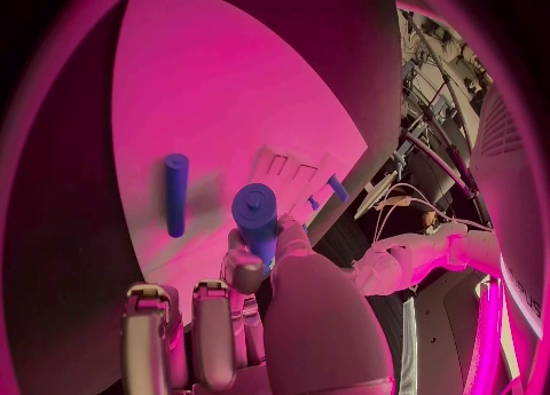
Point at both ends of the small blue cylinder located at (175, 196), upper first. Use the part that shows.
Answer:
(177, 154) and (176, 237)
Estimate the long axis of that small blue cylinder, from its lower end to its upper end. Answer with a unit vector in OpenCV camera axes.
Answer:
x=0.43, y=-0.77, z=-0.46
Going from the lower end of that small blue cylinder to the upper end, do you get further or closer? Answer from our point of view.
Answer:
closer
